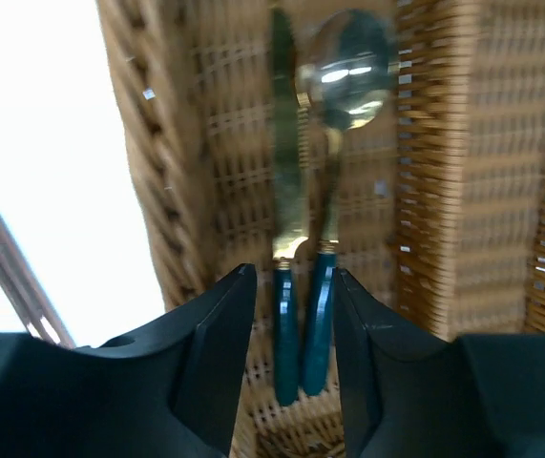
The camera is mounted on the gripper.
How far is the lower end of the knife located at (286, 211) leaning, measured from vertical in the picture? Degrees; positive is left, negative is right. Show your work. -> Ends: lower (286, 405); upper (286, 7)
Result: 0
